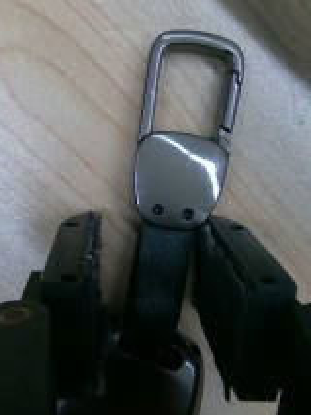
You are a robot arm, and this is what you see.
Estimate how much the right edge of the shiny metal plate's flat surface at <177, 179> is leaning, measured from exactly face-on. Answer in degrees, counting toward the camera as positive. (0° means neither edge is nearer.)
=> -7
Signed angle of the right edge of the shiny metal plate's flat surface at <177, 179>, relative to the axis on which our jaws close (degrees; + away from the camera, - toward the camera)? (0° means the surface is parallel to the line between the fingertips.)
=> -1
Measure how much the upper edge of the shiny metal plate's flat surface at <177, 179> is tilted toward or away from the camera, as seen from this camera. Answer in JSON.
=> {"direction": "toward", "degrees": 5}
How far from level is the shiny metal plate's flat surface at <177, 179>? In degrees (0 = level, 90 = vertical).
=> 3 degrees
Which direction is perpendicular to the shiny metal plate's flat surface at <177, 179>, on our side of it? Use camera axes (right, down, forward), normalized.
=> (0.08, 0.15, -0.99)
